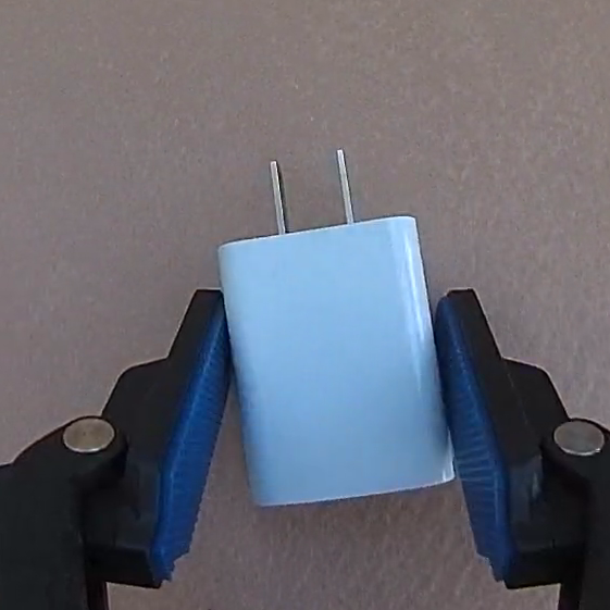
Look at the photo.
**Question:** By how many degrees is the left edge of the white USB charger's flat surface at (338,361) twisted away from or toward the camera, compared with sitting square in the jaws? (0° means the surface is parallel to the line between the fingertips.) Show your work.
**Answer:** Normal (right, down, forward): (-0.11, -0.01, -0.99)
Line between the fingertips: (1.00, 0.01, -0.04)
Result: Away from the camera by 4 degrees

